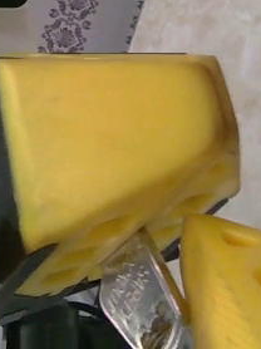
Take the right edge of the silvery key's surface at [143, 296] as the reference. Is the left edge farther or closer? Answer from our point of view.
farther

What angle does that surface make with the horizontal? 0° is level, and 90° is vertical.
16°

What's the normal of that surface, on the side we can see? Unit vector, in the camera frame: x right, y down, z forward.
(-0.74, 0.01, -0.68)

